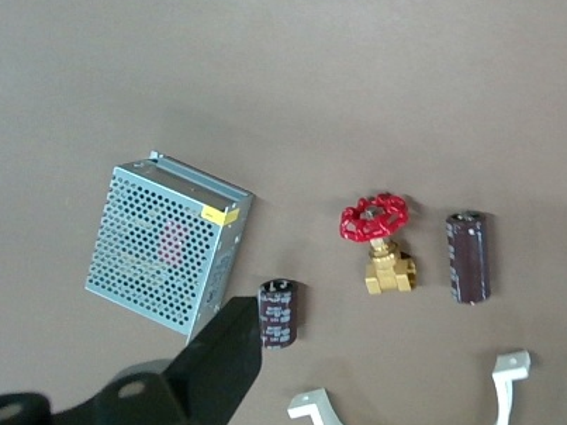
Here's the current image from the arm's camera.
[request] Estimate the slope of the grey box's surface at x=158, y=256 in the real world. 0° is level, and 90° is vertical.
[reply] 1°
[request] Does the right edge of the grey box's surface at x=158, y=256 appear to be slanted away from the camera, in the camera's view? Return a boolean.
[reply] False
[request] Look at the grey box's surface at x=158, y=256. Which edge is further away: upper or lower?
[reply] Lower
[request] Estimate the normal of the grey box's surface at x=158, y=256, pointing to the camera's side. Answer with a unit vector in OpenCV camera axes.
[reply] (-0.45, 0.27, -0.85)
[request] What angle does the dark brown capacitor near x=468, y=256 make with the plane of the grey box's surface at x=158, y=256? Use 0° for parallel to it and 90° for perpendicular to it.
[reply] 3°
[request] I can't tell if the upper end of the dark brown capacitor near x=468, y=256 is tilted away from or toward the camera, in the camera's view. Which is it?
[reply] Toward
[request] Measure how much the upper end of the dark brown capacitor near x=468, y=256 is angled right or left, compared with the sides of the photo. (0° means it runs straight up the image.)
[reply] Left by 5°
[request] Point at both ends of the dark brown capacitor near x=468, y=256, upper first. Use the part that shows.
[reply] x=464, y=211 and x=472, y=303
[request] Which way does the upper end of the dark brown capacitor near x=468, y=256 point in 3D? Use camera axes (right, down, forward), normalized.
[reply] (-0.13, -0.97, -0.19)
